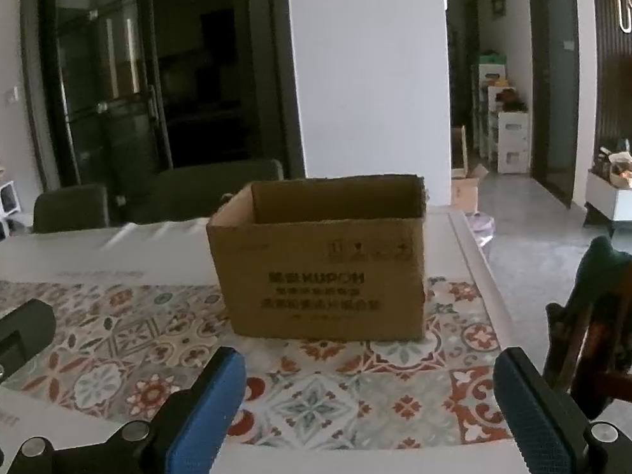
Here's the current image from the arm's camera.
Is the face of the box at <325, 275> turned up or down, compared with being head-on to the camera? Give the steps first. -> Normal (right, down, forward): (-0.22, 0.45, -0.87)
Result: Down
